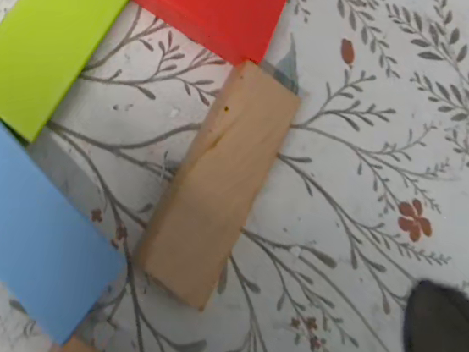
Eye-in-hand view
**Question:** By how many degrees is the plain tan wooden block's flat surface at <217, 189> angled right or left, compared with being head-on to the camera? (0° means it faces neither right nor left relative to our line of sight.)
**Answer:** 21 degrees right

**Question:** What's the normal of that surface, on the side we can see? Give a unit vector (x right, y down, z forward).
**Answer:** [0.38, -0.05, -0.92]

